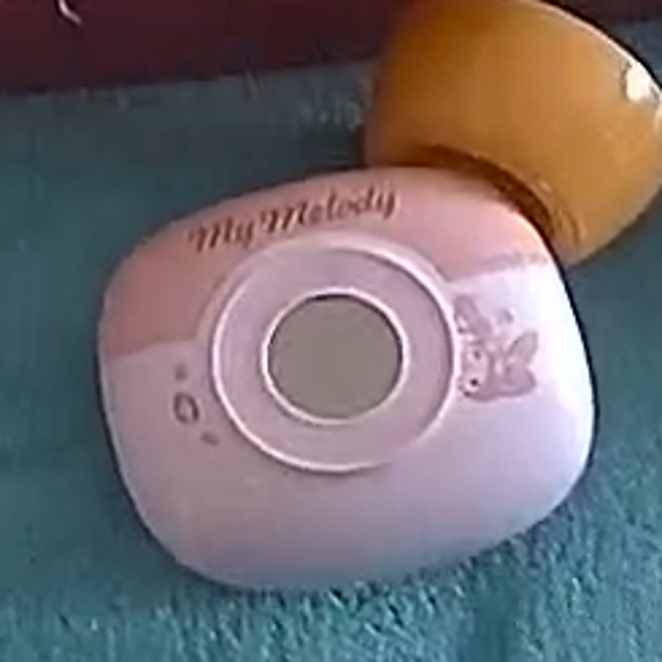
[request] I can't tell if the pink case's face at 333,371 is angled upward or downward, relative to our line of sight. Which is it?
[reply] upward
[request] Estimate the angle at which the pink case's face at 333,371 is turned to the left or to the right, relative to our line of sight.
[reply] 6 degrees to the left
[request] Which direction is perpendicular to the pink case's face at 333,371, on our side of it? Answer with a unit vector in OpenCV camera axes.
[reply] x=-0.10, y=-0.26, z=-0.96
